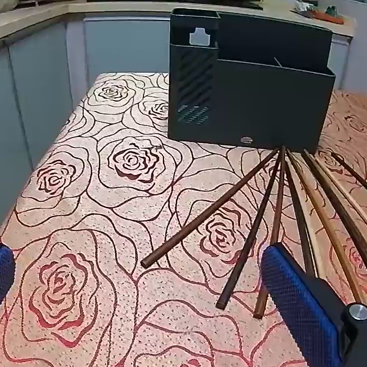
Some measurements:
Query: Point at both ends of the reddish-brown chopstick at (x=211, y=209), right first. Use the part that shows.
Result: (x=277, y=150) and (x=142, y=265)
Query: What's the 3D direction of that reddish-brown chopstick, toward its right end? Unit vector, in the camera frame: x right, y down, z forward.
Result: [0.63, -0.43, 0.64]
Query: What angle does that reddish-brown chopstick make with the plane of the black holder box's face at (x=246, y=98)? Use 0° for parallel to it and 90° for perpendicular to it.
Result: 55 degrees
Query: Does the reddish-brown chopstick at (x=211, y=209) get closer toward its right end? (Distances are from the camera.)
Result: No
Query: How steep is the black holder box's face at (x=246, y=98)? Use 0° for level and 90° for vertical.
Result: 89 degrees
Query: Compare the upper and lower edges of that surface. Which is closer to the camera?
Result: Upper
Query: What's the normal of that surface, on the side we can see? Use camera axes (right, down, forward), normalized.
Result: [-0.09, 0.63, -0.77]
